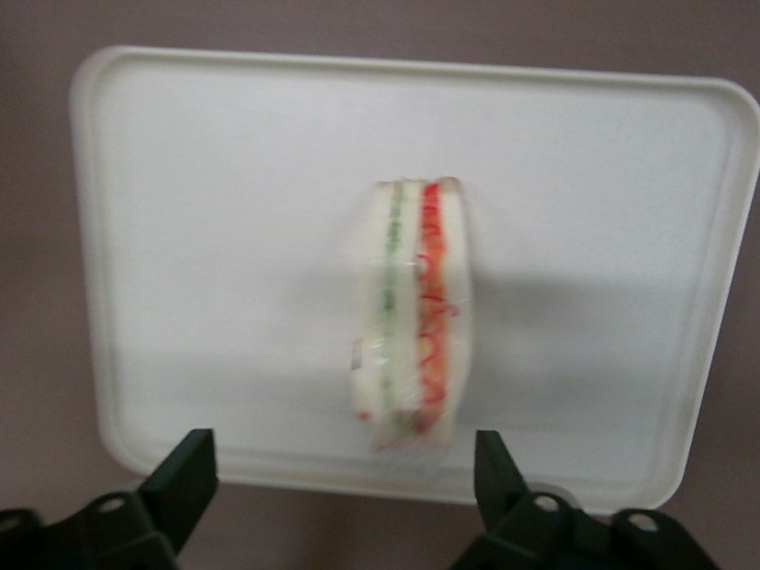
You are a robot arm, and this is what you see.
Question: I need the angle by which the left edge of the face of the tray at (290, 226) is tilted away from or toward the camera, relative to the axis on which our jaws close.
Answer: away from the camera by 4°

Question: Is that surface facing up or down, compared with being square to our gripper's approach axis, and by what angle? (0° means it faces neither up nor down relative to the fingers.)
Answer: down by 4°

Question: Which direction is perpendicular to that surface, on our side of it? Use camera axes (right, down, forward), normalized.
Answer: [-0.07, 0.22, -0.97]

